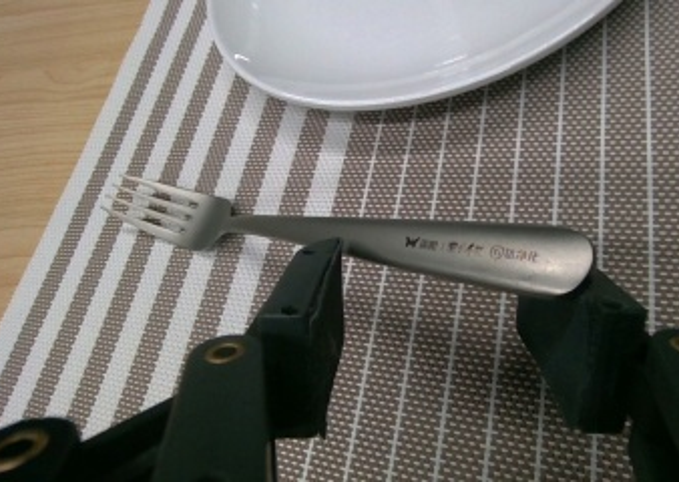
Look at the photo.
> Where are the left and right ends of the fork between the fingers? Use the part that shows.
(103, 204) and (592, 268)
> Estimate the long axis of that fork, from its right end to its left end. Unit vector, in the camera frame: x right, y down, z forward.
[-0.69, -0.10, 0.71]
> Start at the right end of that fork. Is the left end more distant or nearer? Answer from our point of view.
More distant.
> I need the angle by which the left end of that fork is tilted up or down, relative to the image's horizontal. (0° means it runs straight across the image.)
8° up.
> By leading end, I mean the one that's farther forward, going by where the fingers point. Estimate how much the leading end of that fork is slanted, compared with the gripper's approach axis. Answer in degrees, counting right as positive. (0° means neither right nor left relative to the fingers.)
-51
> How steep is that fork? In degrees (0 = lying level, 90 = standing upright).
16°.
